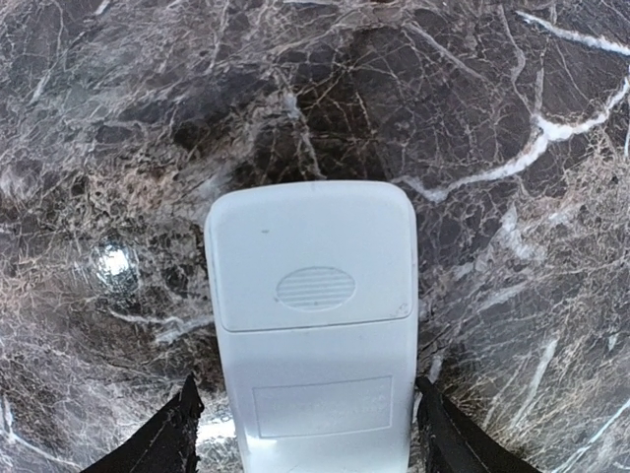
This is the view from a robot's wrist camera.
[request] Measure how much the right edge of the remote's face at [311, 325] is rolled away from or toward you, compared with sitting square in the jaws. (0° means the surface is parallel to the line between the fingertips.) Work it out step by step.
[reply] Normal (right, down, forward): (0.06, 0.08, -1.00)
Line between the fingertips: (1.00, -0.01, 0.02)
Result: away by 2 degrees
